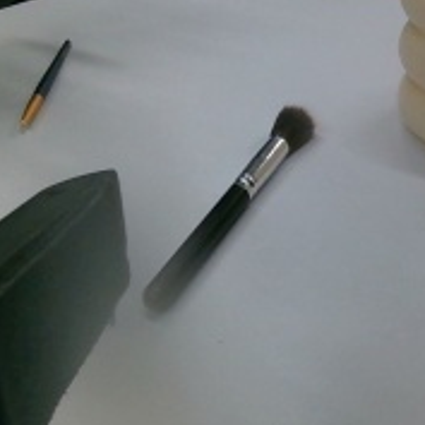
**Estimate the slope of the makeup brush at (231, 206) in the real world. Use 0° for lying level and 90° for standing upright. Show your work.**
Ends: upper (306, 113); lower (149, 308)
Axis, lower to upper (right, down, forward): (0.52, -0.64, 0.56)
Up: (-0.17, -0.76, -0.63)
Result: 2 degrees

